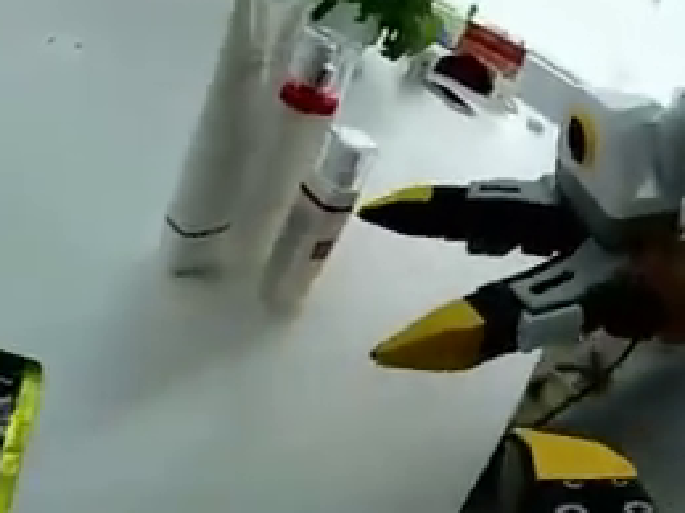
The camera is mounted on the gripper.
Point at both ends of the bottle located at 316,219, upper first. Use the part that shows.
358,129 and 270,307
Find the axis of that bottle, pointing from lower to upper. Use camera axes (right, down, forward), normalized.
[0.43, -0.78, -0.45]
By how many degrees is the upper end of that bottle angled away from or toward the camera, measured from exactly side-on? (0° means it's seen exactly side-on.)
toward by 25°
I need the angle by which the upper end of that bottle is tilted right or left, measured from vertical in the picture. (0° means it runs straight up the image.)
right by 26°
